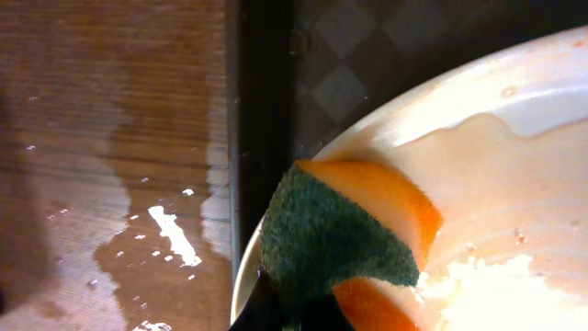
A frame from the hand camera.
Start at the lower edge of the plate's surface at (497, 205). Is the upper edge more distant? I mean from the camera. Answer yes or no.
no

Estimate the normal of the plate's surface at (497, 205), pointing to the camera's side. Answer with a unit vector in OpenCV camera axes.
(-0.21, 0.33, -0.92)

